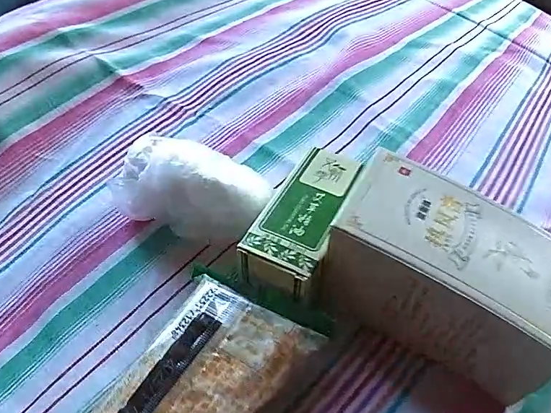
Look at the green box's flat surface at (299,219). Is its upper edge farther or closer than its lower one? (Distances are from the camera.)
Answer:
farther
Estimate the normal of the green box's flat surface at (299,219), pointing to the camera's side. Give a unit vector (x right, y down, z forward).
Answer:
(-0.01, -0.69, -0.73)
